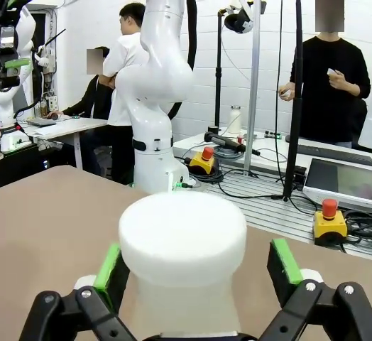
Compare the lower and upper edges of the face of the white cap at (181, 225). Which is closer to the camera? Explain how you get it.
Normal (right, down, forward): (0.02, -0.92, -0.38)
Result: Lower.
